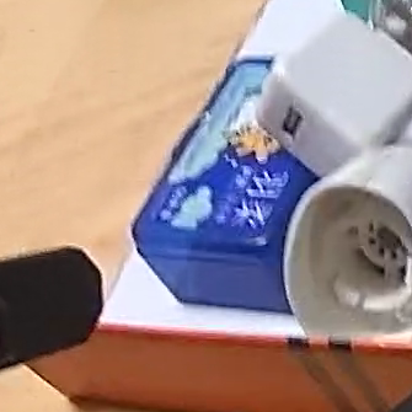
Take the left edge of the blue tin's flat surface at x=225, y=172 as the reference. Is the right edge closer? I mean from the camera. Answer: Yes.
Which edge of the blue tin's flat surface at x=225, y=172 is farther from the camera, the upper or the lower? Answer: The upper edge.
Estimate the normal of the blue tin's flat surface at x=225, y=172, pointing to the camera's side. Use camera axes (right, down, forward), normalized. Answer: [-0.40, -0.67, -0.63]
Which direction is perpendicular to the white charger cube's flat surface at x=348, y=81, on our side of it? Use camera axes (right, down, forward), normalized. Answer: [0.10, -0.47, -0.88]
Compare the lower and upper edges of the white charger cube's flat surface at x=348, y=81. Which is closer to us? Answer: The lower edge.
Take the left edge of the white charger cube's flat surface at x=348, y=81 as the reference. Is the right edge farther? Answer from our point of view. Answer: Yes.
